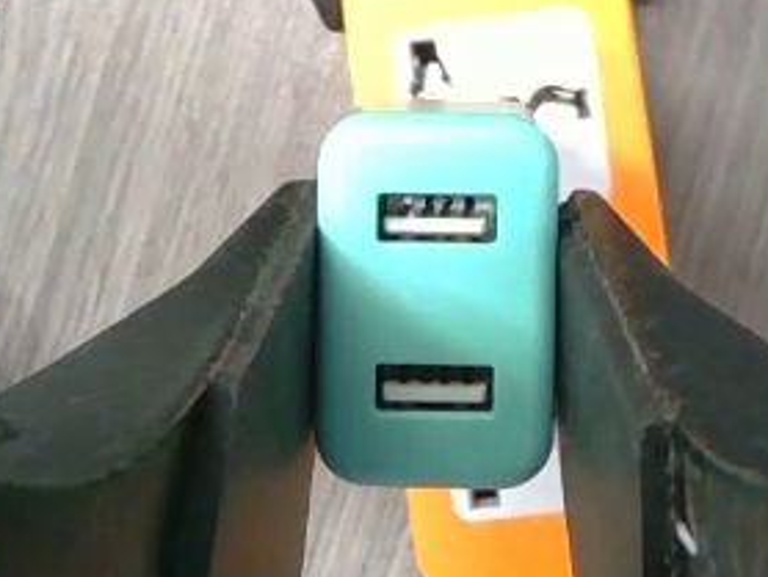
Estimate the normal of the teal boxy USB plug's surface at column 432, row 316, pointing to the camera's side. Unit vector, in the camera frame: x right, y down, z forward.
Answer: (-0.05, 0.14, -0.99)
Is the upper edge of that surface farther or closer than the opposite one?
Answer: closer
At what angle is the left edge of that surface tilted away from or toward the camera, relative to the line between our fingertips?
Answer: toward by 1°
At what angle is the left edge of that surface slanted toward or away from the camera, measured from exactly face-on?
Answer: 0°
